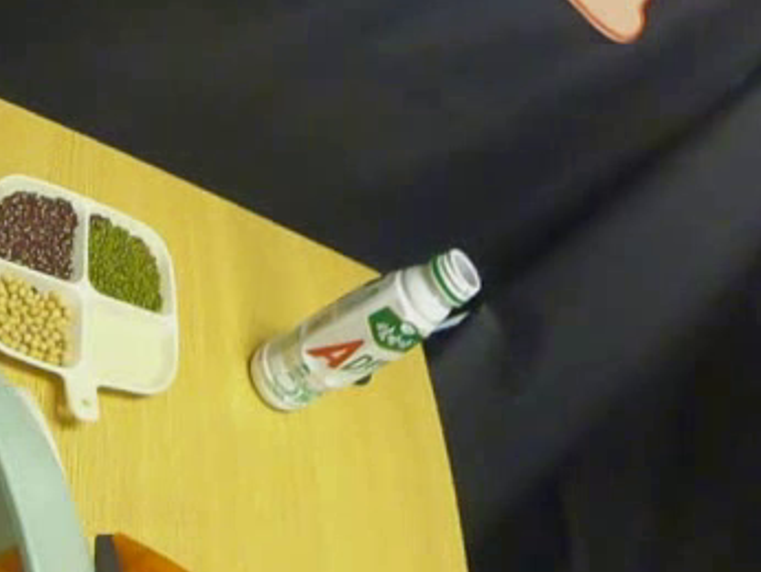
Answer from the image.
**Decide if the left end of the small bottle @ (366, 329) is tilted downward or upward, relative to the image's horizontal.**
down

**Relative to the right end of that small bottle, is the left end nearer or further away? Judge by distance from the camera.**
further away

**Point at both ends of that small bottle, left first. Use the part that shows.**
(256, 390) and (473, 266)

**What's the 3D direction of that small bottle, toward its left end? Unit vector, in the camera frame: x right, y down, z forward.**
(-0.78, 0.53, 0.32)

